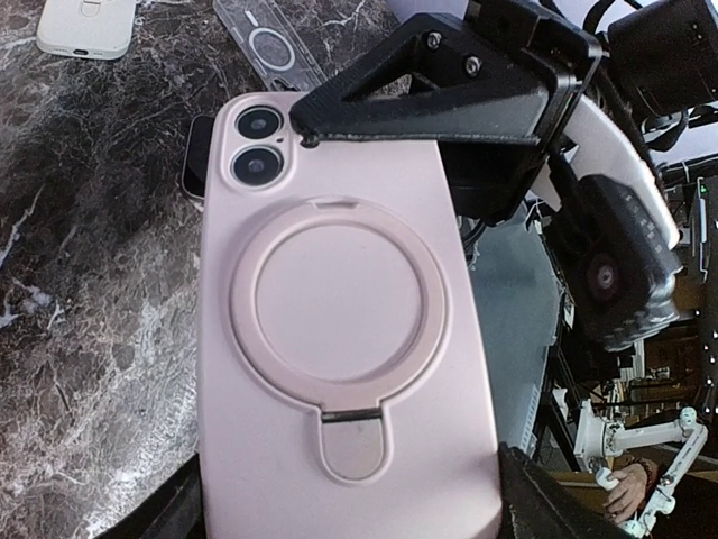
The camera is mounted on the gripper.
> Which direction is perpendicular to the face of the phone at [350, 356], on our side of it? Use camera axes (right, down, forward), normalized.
[0.11, -0.35, -0.93]
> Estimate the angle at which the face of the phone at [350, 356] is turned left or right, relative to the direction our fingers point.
Right by 9 degrees.
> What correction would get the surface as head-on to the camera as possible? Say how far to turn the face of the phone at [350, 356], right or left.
Turn it left by 5 degrees.
